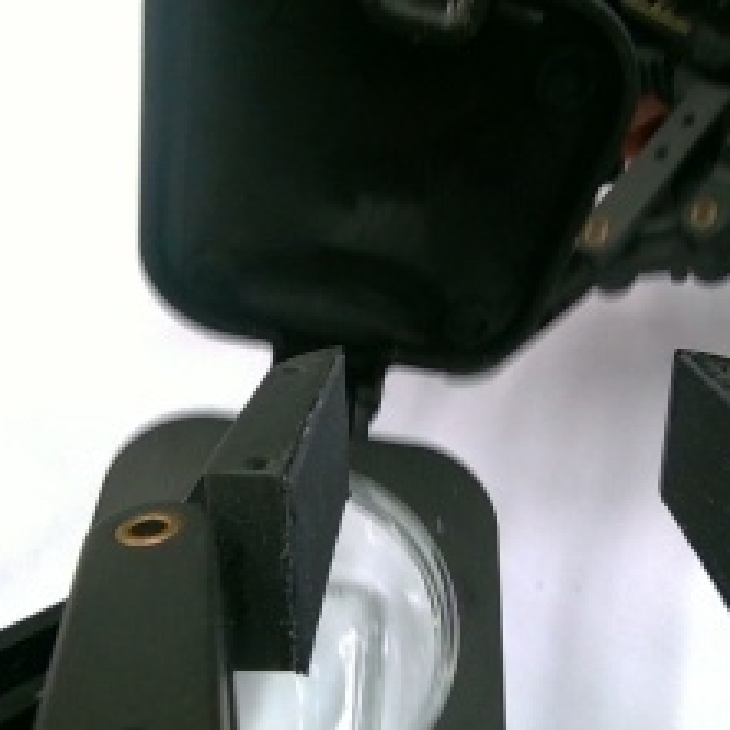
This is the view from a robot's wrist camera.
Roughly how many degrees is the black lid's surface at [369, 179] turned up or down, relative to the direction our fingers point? down by 25 degrees
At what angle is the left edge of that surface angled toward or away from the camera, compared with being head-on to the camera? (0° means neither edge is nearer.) away from the camera by 1 degree
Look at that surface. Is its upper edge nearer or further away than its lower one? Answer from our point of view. nearer
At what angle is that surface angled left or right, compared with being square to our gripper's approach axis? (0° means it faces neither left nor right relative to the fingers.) right by 4 degrees
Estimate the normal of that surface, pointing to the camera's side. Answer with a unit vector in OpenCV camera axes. x=-0.02, y=0.65, z=-0.76
